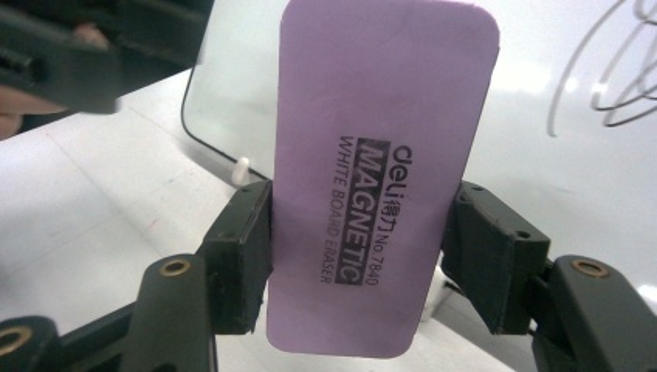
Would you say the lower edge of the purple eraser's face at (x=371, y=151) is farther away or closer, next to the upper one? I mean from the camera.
farther away
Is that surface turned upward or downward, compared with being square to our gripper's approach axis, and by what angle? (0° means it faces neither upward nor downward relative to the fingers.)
0 degrees
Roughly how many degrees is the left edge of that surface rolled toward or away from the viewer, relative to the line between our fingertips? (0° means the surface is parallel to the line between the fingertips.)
5 degrees away
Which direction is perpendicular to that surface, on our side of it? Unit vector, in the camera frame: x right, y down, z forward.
[-0.09, 0.31, -0.95]
